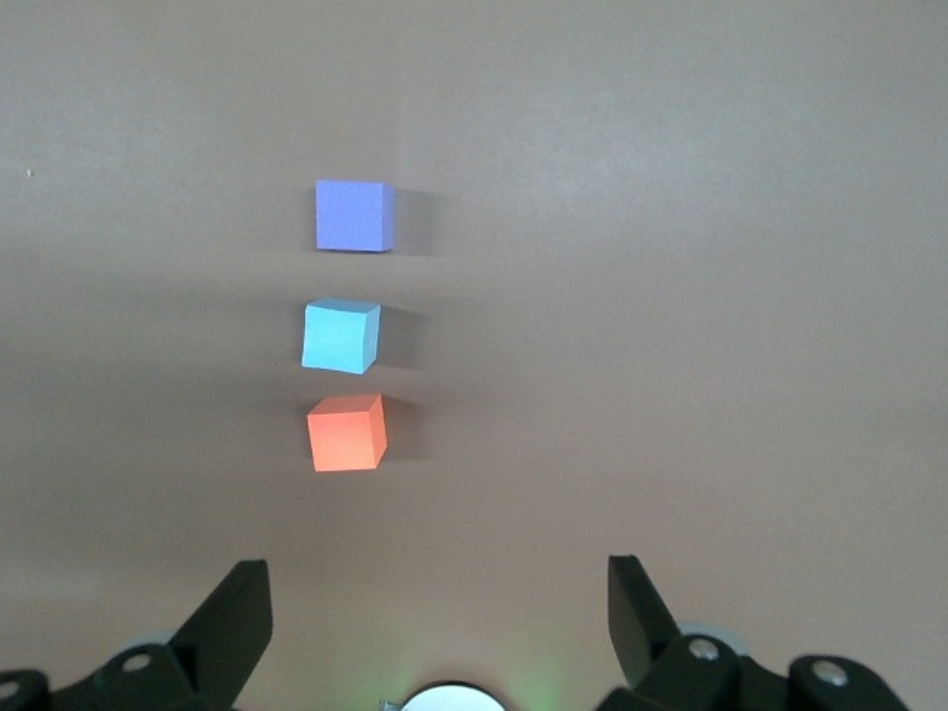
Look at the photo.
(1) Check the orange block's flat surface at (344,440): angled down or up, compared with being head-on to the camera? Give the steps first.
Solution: Normal (right, down, forward): [-0.04, 0.19, -0.98]
Result: Down
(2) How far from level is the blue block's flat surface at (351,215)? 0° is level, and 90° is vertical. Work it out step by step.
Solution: Normal (right, down, forward): [-0.03, 0.24, -0.97]
Up: [-0.04, 0.23, -0.97]
Result: 1°
